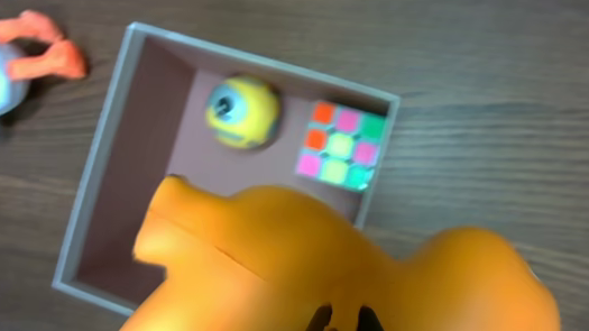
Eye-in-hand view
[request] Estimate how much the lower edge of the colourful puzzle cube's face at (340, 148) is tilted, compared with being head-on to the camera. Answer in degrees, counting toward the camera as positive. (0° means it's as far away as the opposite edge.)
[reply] 7
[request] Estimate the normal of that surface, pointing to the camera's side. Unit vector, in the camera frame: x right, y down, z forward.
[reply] [-0.23, -0.07, -0.97]
